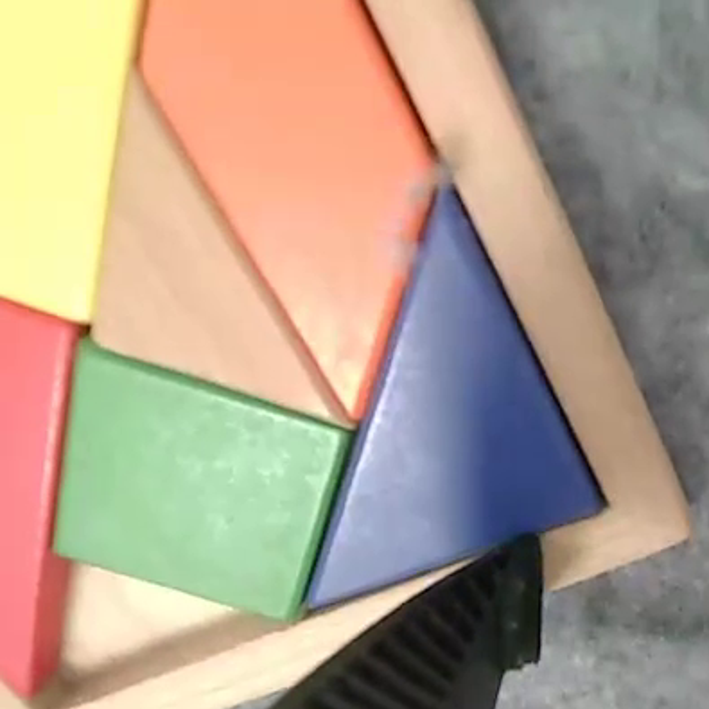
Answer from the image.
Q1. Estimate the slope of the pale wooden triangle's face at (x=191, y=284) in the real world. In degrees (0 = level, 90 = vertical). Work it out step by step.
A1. Normal (right, down, forward): (-0.28, 0.33, -0.90)
Up: (-0.29, 0.33, -0.90)
Result: 1°

